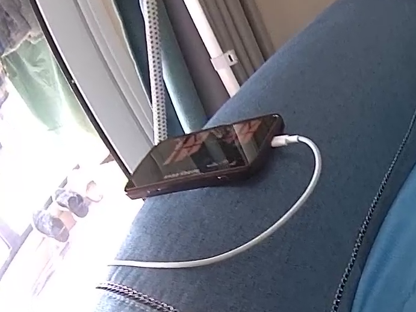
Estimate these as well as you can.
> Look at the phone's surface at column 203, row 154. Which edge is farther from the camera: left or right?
Left.
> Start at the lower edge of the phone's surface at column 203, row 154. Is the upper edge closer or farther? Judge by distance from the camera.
Farther.
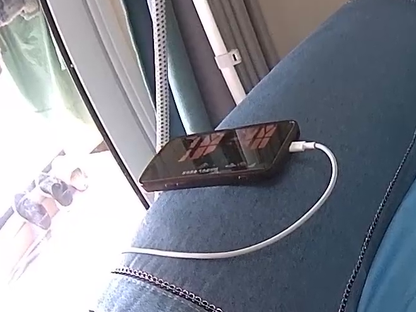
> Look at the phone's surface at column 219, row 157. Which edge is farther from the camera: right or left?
Left.
